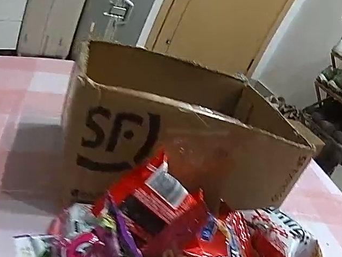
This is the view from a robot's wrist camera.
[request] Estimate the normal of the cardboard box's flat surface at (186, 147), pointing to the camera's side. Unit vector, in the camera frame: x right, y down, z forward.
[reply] (0.19, 0.44, -0.88)
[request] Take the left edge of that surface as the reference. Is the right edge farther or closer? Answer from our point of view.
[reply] farther
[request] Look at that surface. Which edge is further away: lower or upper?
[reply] lower
